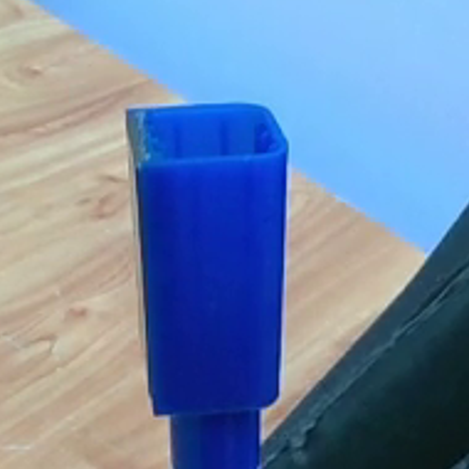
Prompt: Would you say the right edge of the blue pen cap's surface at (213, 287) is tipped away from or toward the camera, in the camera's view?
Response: Away from the camera

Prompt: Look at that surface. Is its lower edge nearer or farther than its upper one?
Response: Farther

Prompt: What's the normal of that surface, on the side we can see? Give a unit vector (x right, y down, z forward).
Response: [0.17, 0.38, -0.91]

